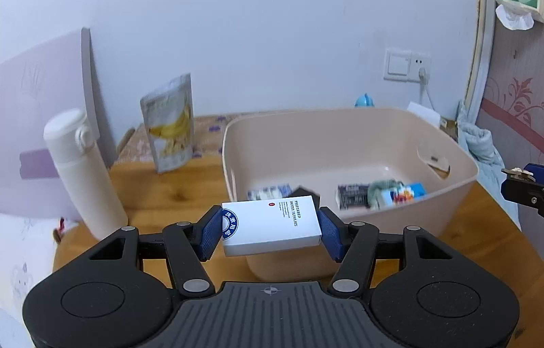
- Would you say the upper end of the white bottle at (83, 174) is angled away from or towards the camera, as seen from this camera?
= Towards the camera.
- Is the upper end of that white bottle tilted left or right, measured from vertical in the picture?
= Left.
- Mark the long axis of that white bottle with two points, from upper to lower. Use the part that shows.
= (61, 112) and (113, 233)
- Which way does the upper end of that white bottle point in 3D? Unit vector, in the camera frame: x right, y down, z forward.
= (0.03, -0.79, -0.61)
